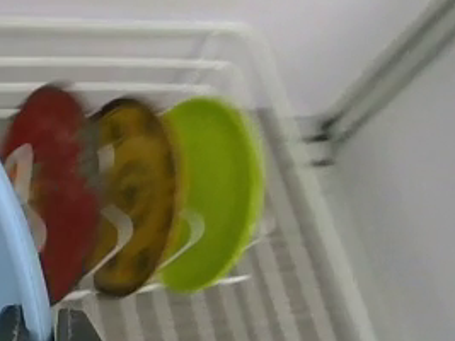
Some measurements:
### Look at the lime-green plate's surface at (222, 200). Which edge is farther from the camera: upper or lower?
Upper.

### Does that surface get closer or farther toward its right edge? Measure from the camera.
Closer.

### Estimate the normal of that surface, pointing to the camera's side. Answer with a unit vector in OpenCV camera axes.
(-0.69, -0.25, -0.68)

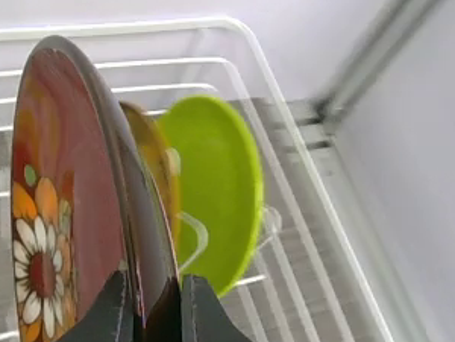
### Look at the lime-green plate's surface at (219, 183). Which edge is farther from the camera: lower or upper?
Upper.

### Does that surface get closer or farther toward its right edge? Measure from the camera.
Closer.

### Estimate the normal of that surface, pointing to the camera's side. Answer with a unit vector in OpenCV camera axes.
(-0.68, -0.21, -0.71)

